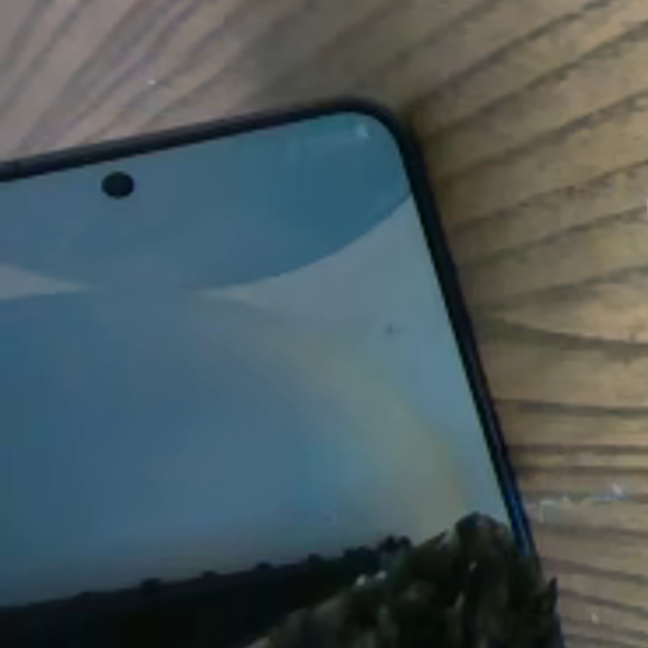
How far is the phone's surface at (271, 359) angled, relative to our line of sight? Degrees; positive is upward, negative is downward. -7
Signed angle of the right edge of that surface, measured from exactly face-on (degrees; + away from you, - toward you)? 0
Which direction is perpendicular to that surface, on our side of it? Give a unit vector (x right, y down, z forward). [0.04, 0.11, -0.99]
